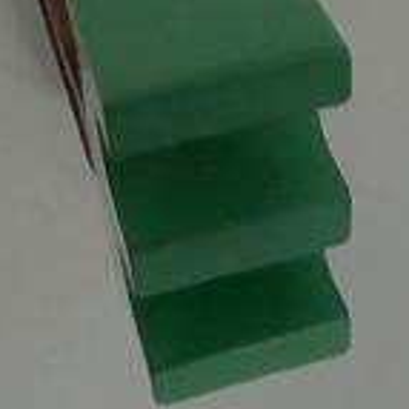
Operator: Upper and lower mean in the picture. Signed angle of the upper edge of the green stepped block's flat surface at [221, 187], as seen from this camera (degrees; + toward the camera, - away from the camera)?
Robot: -29
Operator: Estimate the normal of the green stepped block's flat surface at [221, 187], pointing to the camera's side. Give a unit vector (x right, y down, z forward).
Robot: [-0.08, -0.47, -0.88]
